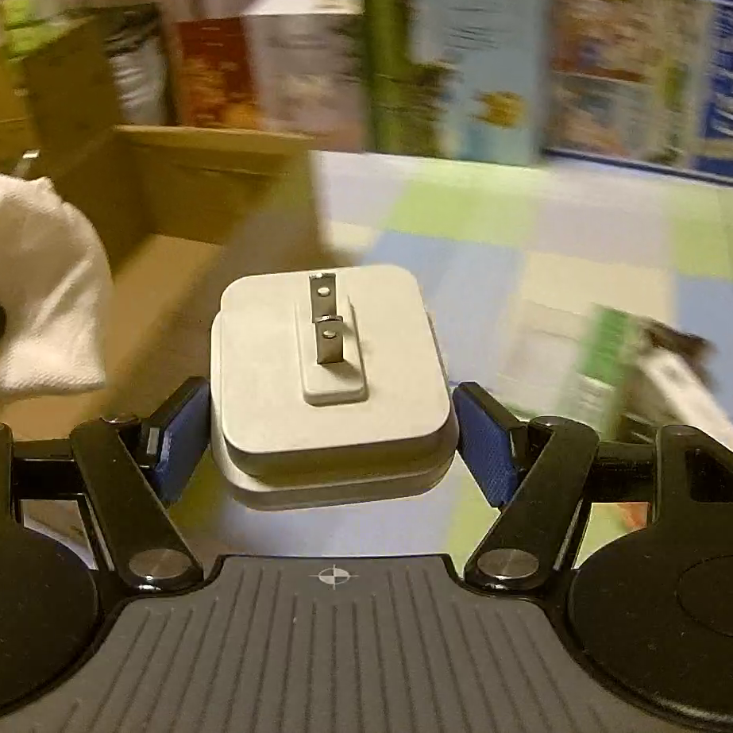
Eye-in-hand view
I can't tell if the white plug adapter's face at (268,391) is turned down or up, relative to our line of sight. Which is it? up
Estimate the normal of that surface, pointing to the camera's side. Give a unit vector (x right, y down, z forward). [0.01, -0.63, -0.77]
